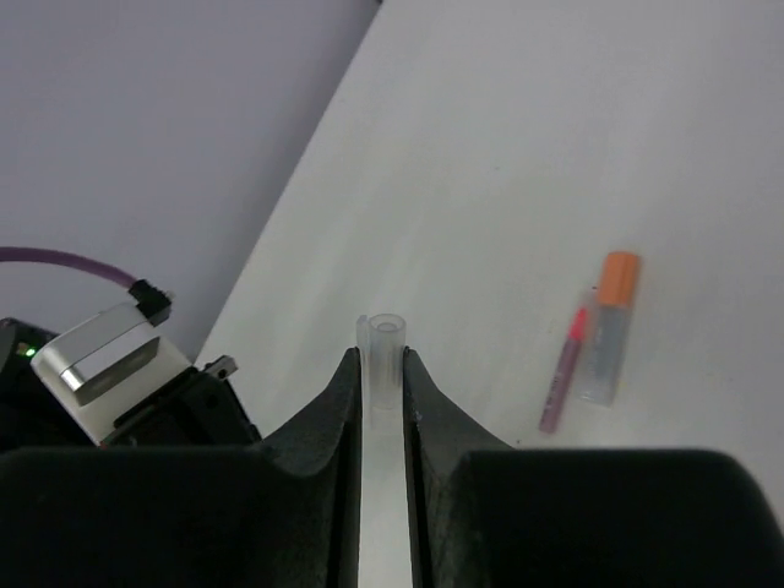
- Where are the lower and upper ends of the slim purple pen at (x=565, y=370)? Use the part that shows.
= (x=545, y=432) and (x=583, y=308)
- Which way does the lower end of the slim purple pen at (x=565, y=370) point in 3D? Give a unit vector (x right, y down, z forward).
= [-0.34, 0.93, -0.16]
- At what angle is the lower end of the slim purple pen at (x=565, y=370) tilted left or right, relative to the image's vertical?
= Left by 17°
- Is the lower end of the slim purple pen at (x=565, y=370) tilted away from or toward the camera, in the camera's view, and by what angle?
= Toward by 7°
